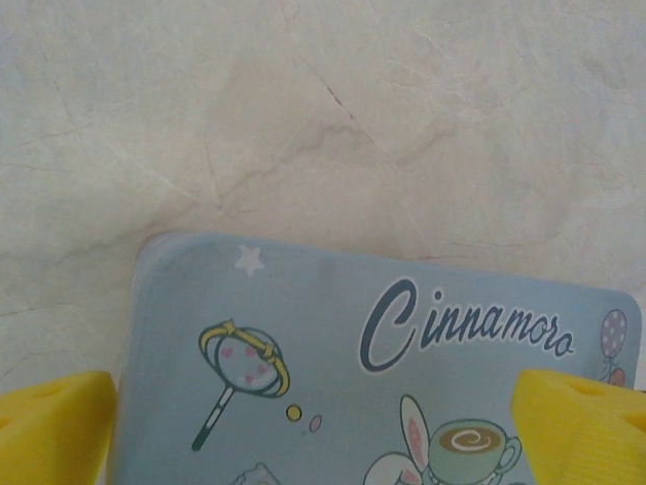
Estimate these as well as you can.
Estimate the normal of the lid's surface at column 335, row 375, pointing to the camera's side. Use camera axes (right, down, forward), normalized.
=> [0.46, 0.07, -0.89]
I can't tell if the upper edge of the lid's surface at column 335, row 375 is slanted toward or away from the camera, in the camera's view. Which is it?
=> Toward.
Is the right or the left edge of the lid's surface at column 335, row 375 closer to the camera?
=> Left.
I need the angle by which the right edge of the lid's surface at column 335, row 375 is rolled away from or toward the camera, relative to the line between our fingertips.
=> 26 degrees away.
